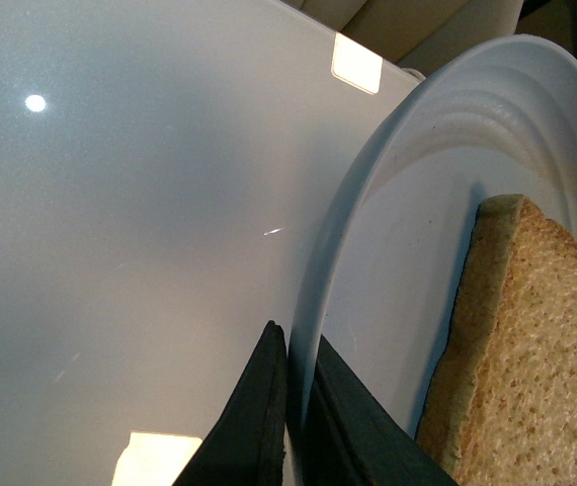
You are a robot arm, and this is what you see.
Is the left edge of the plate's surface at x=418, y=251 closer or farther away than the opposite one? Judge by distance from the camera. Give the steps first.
Normal (right, down, forward): [0.58, 0.02, -0.81]
Result: Closer
